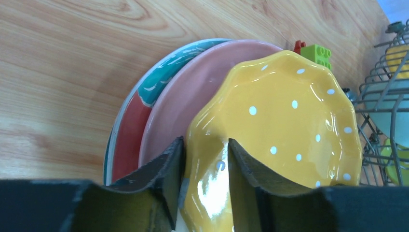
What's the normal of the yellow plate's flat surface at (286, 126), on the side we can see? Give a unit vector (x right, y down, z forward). [0.45, -0.02, -0.89]
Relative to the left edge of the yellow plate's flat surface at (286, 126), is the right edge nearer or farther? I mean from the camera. farther
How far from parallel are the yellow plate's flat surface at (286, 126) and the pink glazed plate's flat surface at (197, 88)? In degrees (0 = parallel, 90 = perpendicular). 5°
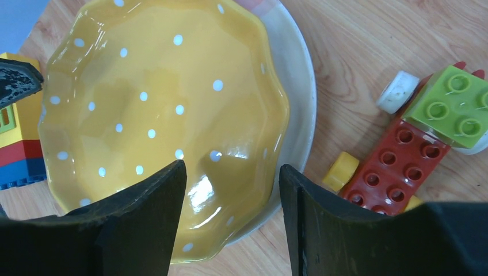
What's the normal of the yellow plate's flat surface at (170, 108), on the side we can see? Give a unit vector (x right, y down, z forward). [-0.31, -0.01, -0.95]
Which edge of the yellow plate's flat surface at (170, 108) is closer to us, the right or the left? right
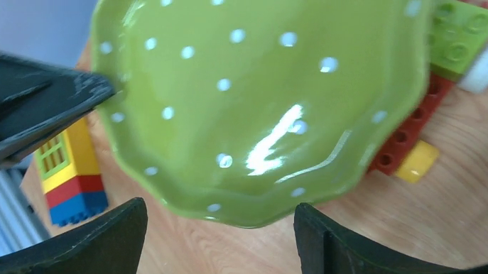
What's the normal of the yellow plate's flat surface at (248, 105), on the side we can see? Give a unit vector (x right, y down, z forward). [-0.40, -0.02, -0.92]
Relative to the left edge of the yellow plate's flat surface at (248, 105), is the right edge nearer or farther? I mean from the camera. nearer
